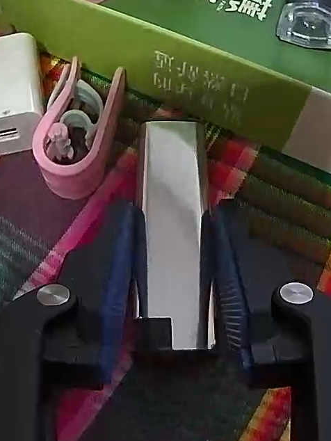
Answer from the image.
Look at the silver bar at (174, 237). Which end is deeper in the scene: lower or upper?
Upper.
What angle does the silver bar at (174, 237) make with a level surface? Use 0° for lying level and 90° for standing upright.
8 degrees.
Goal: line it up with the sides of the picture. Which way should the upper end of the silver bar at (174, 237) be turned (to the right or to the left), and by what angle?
Turn it right by 1 degree.
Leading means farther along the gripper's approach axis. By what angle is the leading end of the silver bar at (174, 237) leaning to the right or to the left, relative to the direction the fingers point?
0 degrees.
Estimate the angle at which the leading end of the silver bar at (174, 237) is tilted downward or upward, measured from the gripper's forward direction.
Up by 29 degrees.
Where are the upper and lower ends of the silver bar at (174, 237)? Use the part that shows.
(172, 120) and (176, 352)
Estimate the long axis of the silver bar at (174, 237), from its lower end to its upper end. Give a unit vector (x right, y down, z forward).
x=0.00, y=-0.86, z=0.51
